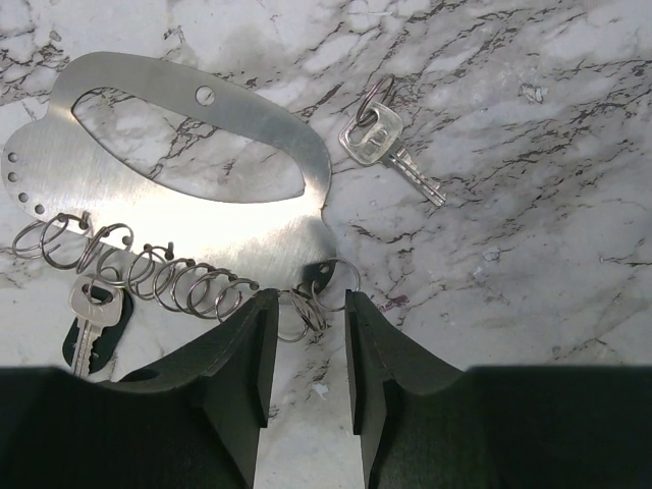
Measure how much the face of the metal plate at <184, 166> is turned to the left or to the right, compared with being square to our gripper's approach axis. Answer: 2° left
